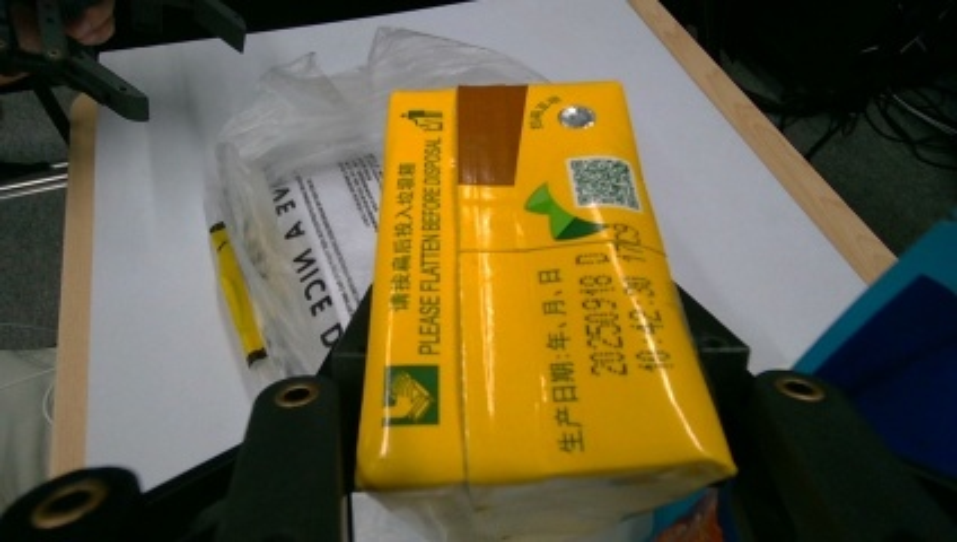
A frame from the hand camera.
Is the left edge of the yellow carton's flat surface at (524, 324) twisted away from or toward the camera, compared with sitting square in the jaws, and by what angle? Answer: 4° away
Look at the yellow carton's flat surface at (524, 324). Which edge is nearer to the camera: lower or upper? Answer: lower
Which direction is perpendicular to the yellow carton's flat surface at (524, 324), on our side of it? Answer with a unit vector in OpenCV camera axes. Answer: [-0.06, -0.49, -0.87]
